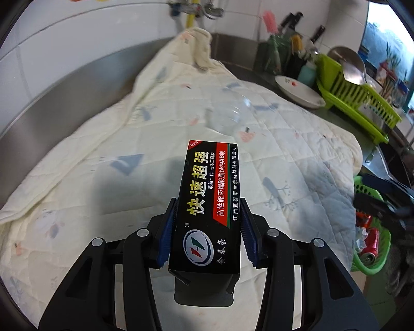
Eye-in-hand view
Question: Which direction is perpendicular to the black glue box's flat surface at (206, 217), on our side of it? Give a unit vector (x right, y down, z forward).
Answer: [0.02, -0.61, -0.79]

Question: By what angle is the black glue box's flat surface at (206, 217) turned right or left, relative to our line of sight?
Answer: 1 degree right

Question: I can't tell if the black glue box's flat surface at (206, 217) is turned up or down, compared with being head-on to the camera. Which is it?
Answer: up

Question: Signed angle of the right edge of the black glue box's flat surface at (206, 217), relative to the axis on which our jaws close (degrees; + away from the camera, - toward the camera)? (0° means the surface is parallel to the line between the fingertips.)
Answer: 1

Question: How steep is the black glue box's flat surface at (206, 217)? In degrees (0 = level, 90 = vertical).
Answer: 4 degrees

